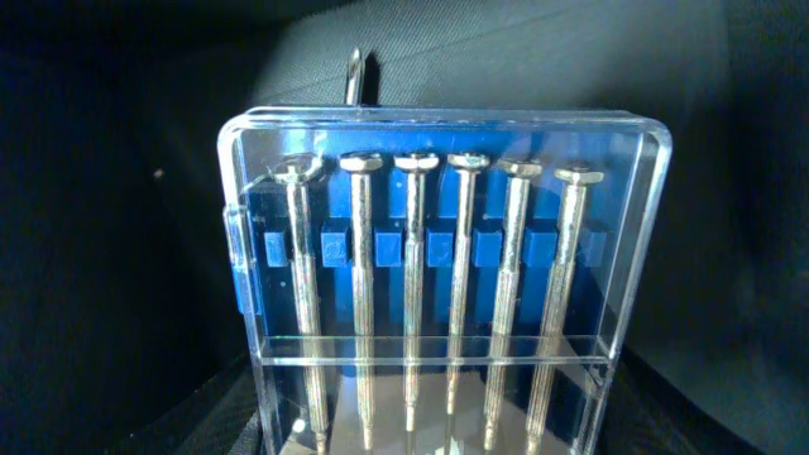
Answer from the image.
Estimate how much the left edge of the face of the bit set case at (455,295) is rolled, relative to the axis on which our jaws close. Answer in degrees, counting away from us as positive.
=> -2
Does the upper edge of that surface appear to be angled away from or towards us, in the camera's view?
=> Towards us.
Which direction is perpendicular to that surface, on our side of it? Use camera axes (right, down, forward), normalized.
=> [0.03, 0.28, -0.96]
